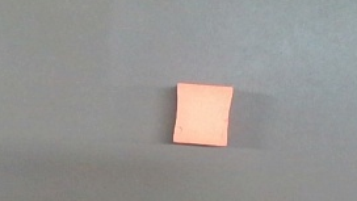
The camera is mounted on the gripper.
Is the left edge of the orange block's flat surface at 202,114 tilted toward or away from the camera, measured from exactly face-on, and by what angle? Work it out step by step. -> Normal (right, down, forward): x=-0.14, y=-0.03, z=-0.99
Result: 5° away from the camera
